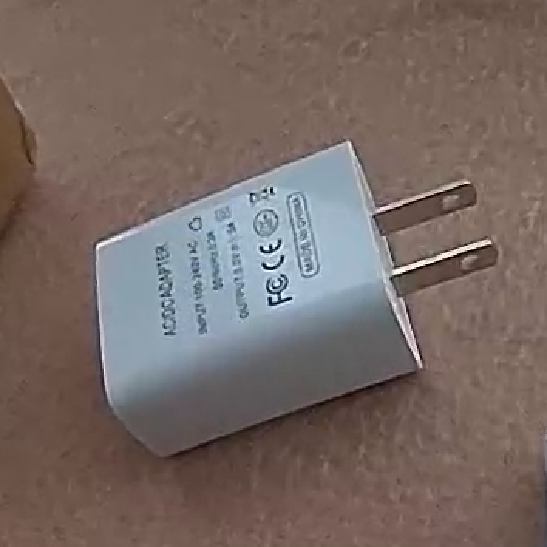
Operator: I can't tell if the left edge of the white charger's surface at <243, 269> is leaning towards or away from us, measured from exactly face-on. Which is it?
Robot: away from us
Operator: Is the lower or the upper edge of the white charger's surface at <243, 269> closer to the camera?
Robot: the lower edge
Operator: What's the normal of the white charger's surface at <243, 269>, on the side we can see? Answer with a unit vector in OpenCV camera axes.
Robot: (-0.34, -0.53, -0.78)
